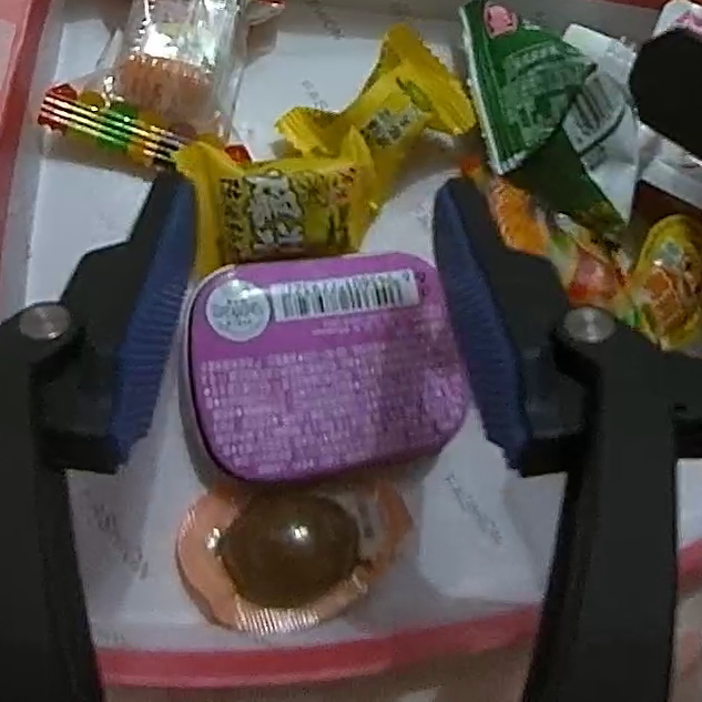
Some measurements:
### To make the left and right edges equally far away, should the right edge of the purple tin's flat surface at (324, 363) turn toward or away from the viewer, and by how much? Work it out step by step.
Normal (right, down, forward): x=0.29, y=-0.09, z=-0.95
Result: turn it toward the viewer by 15 degrees

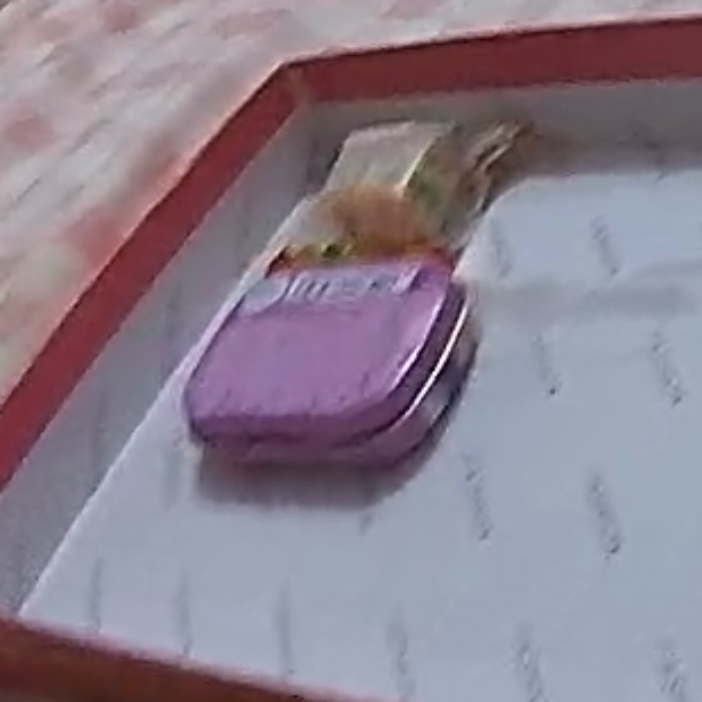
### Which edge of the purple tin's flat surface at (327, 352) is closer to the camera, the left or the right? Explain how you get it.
Normal (right, down, forward): x=-0.46, y=-0.66, z=-0.60
Result: the right edge

